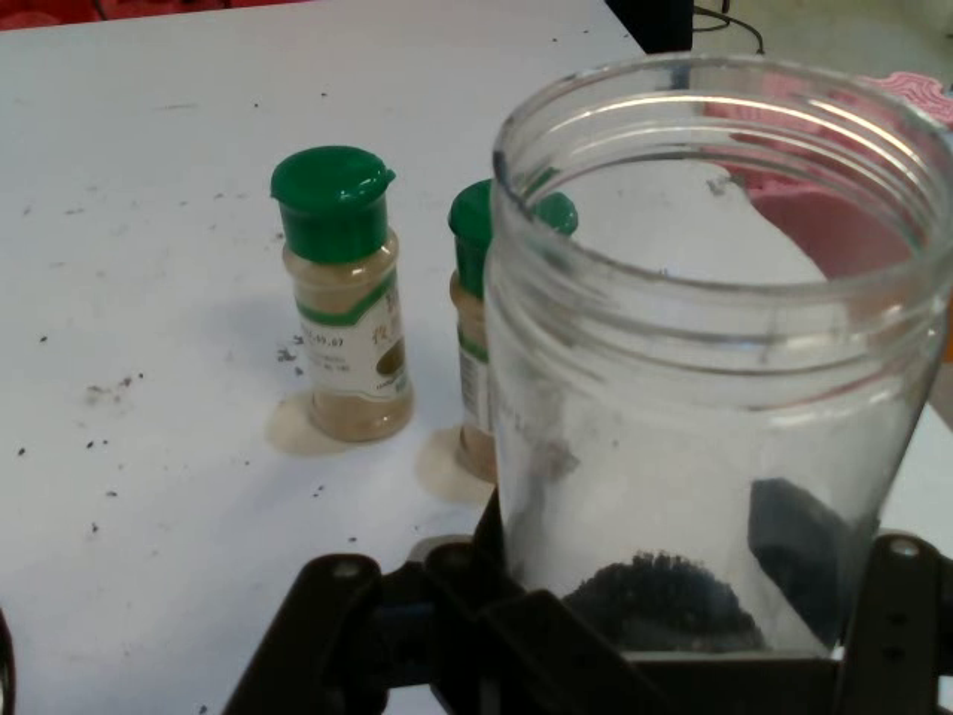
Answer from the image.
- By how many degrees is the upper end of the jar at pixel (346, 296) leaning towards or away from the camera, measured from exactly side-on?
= towards by 35 deg
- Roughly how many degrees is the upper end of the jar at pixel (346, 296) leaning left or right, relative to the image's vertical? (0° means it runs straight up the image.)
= left by 7 deg
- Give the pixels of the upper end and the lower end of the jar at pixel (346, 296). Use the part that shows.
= (326, 146) and (364, 440)
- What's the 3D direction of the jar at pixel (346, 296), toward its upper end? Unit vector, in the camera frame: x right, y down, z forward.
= [-0.02, -0.79, -0.62]
